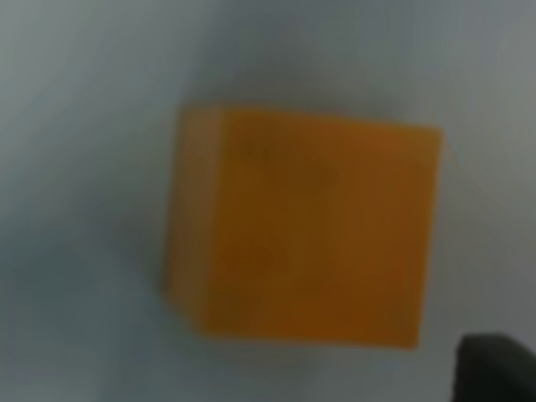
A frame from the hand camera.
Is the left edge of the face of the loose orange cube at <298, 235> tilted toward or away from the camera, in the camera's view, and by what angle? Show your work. Normal (right, down, forward): [0.33, 0.01, -0.94]
Result: 21° toward the camera.
